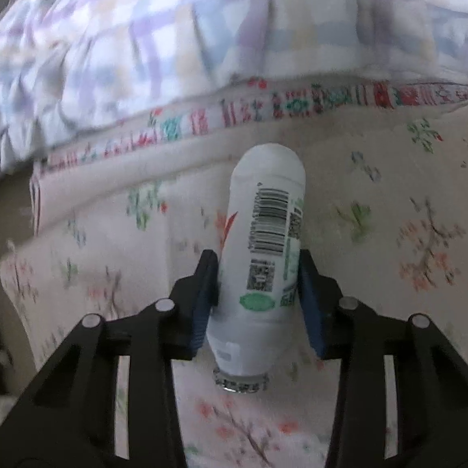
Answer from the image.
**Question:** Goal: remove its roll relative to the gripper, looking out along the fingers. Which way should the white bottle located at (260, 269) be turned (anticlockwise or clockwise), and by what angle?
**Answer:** Turn it 8 deg anticlockwise

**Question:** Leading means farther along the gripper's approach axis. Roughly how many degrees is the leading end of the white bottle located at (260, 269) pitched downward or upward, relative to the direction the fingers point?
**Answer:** 54 deg upward

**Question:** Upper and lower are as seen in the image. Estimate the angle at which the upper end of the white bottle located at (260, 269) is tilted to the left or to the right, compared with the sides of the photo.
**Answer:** 7 deg to the right

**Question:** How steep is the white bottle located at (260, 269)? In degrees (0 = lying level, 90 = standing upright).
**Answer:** 1 deg

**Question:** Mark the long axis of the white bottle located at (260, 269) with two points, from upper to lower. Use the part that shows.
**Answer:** (273, 143) and (244, 392)

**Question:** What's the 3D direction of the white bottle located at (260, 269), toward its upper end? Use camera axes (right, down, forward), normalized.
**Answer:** x=0.14, y=-0.97, z=0.20

